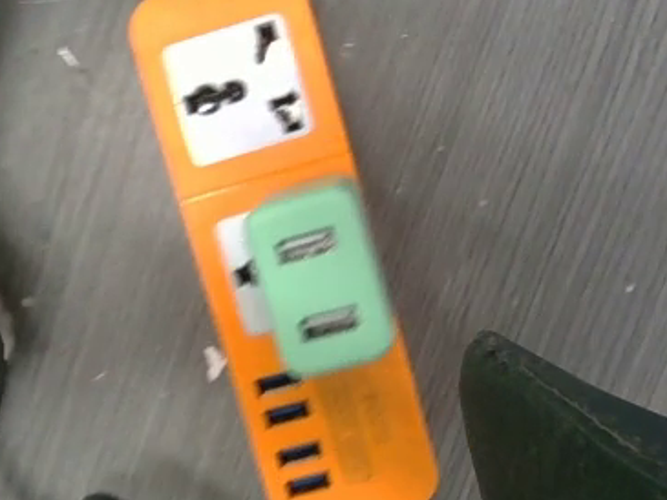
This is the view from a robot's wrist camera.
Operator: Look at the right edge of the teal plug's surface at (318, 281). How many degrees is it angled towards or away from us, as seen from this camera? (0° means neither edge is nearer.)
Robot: towards by 1 degree
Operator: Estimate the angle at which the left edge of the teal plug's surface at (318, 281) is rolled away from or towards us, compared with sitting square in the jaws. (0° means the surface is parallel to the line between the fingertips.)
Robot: away by 7 degrees
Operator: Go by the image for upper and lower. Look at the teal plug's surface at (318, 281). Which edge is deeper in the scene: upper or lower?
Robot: lower
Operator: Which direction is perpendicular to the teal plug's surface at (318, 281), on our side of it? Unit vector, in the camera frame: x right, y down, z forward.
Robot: x=-0.01, y=0.14, z=-0.99
